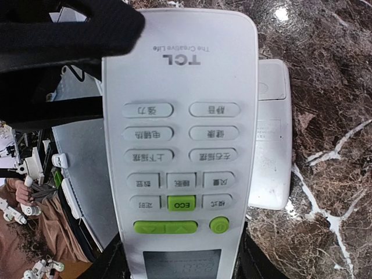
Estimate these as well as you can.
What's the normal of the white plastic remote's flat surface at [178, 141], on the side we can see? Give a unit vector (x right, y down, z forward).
(0.04, 0.23, -0.97)

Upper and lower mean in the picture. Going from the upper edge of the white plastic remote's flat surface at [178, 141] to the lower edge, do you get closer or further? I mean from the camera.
Further

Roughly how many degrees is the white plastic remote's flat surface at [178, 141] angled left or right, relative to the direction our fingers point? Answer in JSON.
{"direction": "right", "degrees": 1}

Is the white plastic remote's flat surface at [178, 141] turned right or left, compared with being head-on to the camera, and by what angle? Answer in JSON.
{"direction": "right", "degrees": 1}

